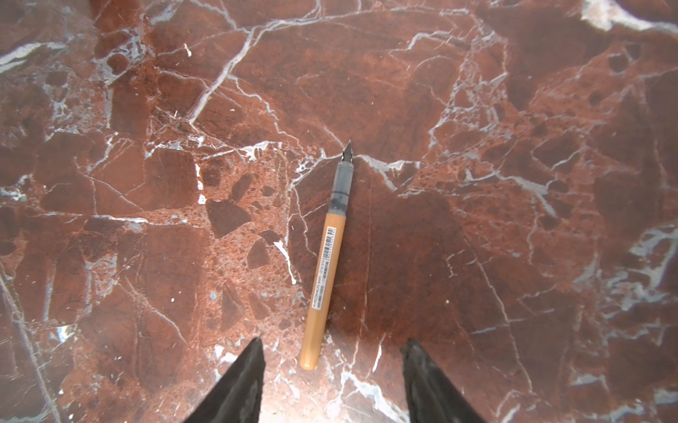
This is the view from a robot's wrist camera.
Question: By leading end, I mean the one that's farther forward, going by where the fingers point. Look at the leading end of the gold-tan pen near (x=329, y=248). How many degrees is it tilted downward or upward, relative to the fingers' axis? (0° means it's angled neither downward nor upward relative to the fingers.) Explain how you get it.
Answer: Ends: upper (x=349, y=141); lower (x=307, y=369)
Axis, lower to upper (right, down, forward): x=0.18, y=-0.96, z=0.19
Fingers: x=-0.04, y=-0.44, z=0.89
Result: 53° upward

